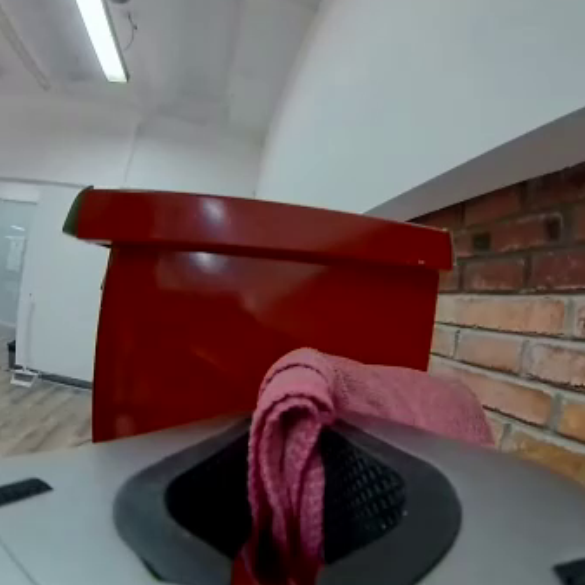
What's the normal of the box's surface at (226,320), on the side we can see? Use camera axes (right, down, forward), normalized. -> (0.23, 0.03, -0.97)
